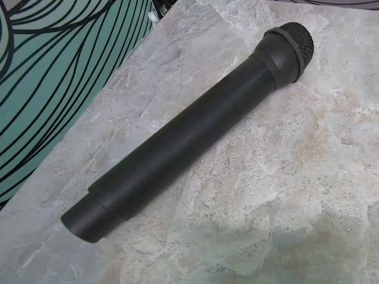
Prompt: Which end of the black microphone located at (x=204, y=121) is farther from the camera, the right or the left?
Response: The right end

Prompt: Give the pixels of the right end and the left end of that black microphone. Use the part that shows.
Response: (x=308, y=31) and (x=74, y=234)

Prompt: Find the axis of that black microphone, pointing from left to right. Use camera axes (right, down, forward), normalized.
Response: (0.73, -0.67, 0.17)

